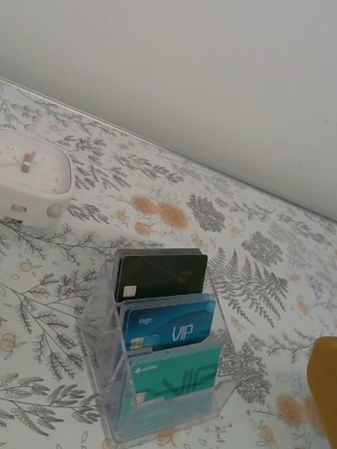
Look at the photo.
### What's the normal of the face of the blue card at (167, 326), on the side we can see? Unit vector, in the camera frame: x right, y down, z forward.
x=0.63, y=0.21, z=-0.75

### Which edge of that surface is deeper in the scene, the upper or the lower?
Lower.

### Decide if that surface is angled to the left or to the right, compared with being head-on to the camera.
Right.

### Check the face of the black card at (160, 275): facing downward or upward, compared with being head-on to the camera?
Down.

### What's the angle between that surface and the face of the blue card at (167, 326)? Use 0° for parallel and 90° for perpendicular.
2°.

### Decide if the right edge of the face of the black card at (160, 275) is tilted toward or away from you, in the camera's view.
Away.

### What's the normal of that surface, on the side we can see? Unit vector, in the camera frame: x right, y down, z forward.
x=0.63, y=0.18, z=-0.75

